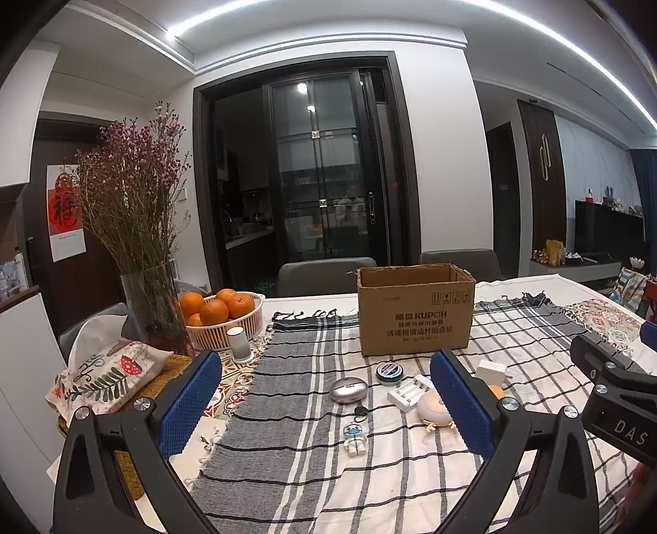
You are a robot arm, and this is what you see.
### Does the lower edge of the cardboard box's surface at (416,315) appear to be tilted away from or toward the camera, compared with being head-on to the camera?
Away.

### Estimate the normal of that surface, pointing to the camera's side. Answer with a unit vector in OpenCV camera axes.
x=-0.13, y=0.25, z=-0.96

